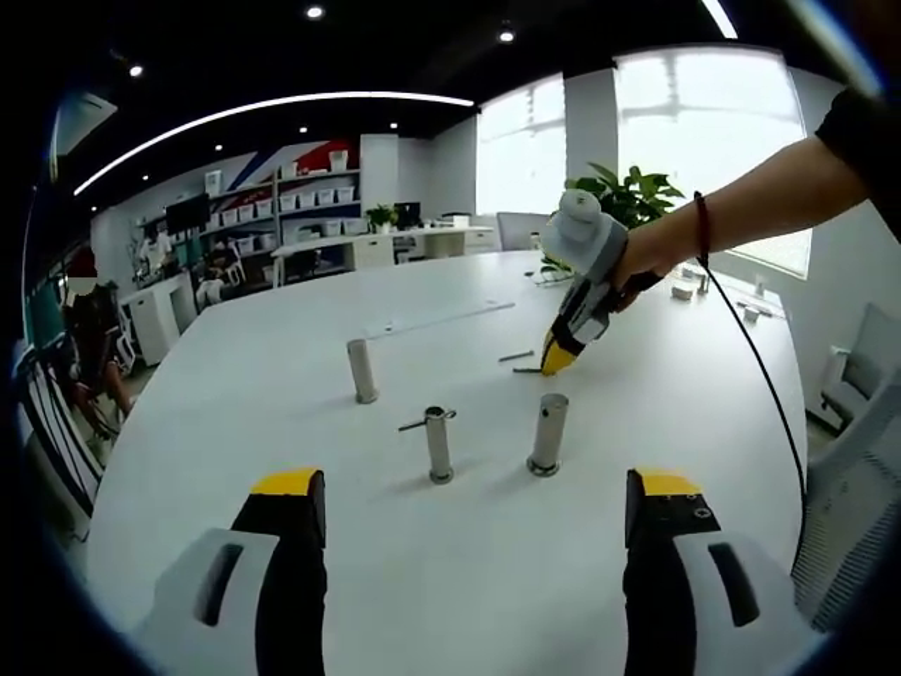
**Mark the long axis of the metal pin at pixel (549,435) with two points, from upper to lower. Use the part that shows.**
(556,393) and (540,476)

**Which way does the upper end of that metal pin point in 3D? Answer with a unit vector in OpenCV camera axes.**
[-0.04, -0.92, -0.40]

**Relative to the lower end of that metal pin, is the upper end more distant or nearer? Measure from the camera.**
Nearer.

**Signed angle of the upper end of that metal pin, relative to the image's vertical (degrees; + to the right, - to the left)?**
11

